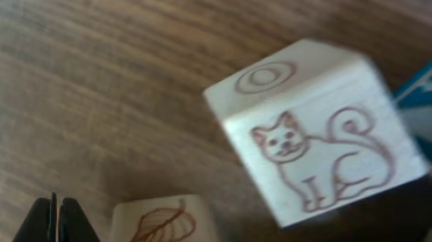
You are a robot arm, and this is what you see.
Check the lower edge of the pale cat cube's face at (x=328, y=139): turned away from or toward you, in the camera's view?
Away
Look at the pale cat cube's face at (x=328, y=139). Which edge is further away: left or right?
Right
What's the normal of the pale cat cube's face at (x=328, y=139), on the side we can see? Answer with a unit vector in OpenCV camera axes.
[0.17, 0.33, -0.93]
